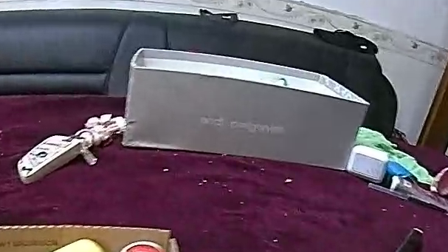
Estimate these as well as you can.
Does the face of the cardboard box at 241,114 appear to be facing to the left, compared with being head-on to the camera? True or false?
false
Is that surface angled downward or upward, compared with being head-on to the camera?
down
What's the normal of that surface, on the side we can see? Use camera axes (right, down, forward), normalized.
(0.13, 0.31, -0.94)
